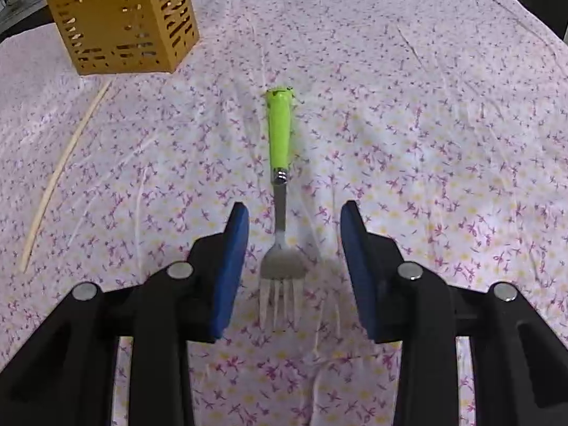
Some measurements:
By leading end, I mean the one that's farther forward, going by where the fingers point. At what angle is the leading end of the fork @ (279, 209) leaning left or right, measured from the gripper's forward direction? Left by 2 deg
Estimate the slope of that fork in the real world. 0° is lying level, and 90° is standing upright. 3 deg
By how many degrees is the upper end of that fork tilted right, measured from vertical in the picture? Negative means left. -1
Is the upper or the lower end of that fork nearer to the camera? The lower end
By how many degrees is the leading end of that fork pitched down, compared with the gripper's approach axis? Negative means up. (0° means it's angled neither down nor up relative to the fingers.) -33
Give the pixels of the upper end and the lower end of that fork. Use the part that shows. (278, 88) and (282, 328)
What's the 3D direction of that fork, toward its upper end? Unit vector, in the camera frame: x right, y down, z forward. [-0.02, -0.89, 0.45]
